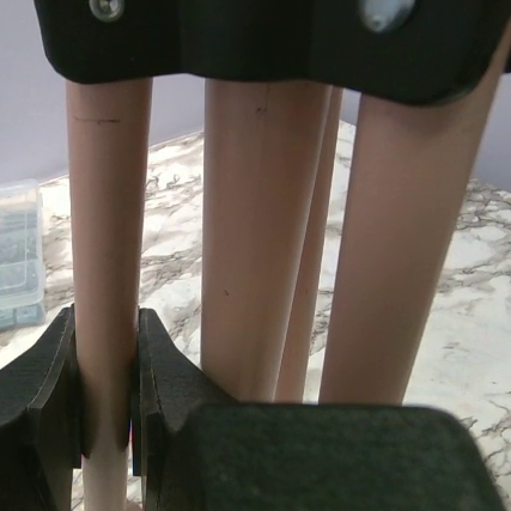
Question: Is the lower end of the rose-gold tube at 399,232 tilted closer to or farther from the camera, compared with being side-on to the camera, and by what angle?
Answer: 27° farther

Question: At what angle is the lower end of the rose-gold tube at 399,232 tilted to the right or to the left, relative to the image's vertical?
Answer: 13° left

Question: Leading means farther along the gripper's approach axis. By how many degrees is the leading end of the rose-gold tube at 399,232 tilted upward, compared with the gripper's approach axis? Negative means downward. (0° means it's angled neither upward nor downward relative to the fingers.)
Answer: 69

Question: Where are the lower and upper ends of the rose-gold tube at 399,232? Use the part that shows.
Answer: 355,412 and 446,30

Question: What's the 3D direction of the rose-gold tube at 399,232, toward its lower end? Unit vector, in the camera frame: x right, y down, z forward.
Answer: (-0.06, 0.88, 0.48)

